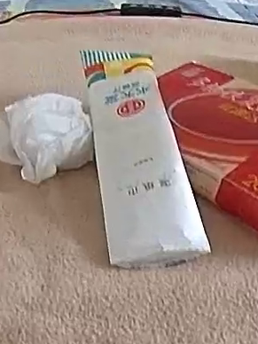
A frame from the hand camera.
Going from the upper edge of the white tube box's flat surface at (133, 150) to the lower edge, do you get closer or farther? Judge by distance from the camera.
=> closer
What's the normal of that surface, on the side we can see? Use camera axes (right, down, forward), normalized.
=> (-0.28, -0.69, -0.67)
